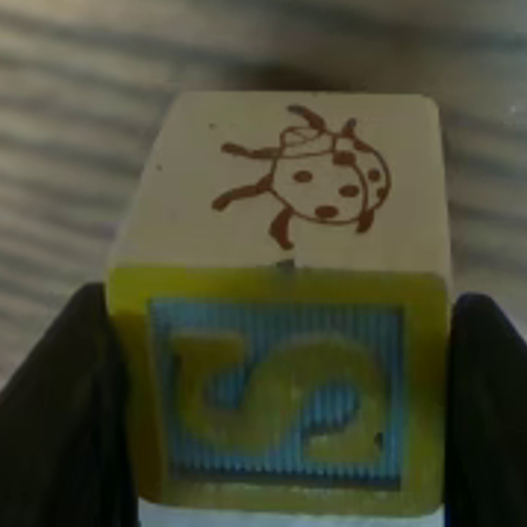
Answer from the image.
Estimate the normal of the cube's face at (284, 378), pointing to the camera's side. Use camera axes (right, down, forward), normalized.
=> [-0.07, 0.48, -0.88]
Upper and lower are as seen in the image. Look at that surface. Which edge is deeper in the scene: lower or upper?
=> Lower
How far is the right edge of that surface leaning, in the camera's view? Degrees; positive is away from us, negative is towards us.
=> -4
